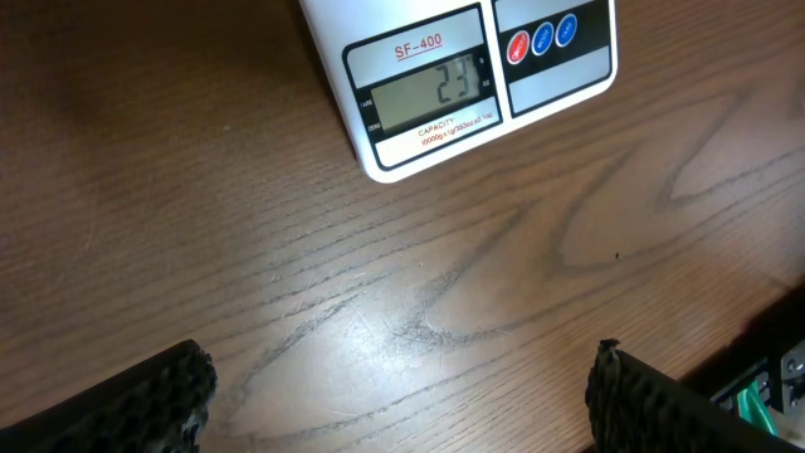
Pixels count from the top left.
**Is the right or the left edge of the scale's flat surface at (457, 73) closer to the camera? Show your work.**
Normal (right, down, forward): x=0.38, y=0.31, z=-0.87
Result: Left

